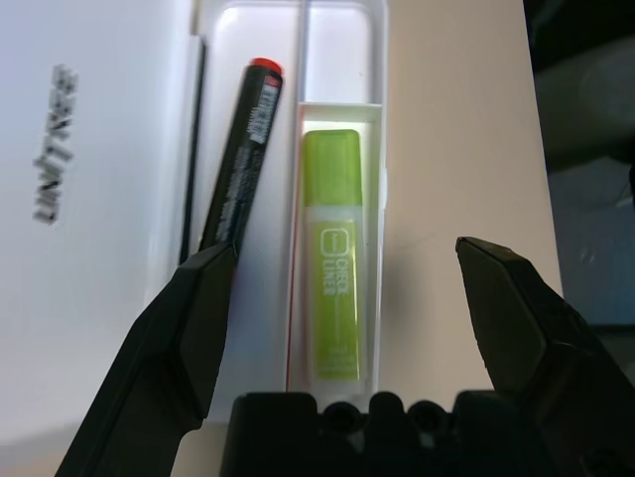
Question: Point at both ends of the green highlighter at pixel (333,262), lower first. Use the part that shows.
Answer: (336,397) and (330,130)

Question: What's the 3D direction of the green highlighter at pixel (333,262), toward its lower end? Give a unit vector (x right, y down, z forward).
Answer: (0.02, 0.99, -0.15)

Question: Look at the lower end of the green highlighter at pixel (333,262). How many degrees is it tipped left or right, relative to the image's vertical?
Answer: Right by 1 degree

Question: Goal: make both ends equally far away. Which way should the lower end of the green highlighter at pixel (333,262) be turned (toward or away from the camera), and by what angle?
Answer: Turn it away from the camera by 6 degrees

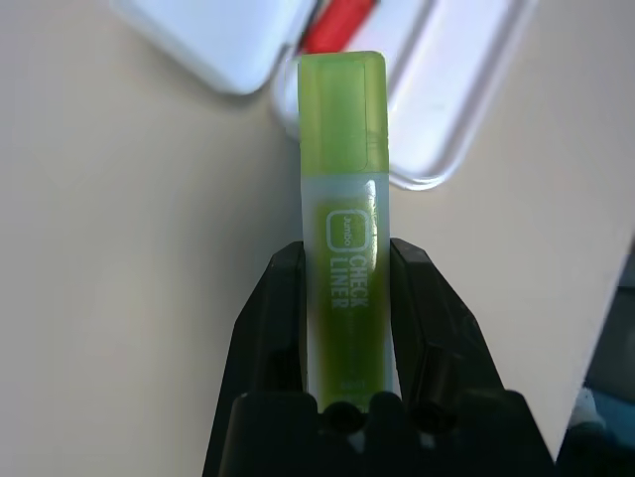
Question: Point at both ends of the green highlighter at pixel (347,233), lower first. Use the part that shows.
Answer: (351,411) and (342,53)

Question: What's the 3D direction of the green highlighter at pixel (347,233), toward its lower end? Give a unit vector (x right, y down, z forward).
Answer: (0.03, 0.99, 0.10)

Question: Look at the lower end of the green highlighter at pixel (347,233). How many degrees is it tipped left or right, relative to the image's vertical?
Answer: Right by 1 degree

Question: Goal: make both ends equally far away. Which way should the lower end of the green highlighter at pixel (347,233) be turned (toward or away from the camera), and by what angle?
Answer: Turn it toward the camera by 6 degrees

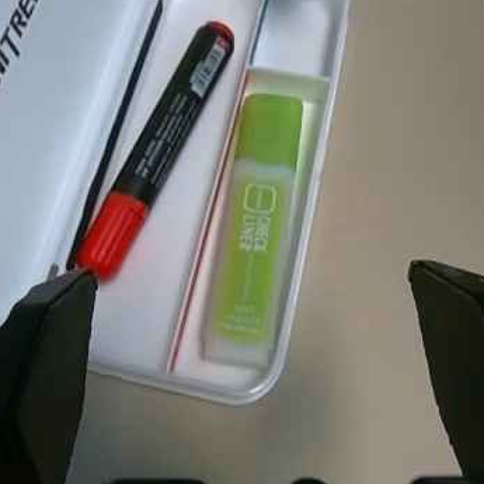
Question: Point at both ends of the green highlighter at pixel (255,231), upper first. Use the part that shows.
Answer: (270,94) and (239,363)

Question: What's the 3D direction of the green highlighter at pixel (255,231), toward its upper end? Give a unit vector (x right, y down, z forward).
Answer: (0.11, -0.91, 0.40)

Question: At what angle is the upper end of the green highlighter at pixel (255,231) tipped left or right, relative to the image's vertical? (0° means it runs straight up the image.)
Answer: Right by 7 degrees

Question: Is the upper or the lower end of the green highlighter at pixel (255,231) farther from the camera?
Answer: Upper

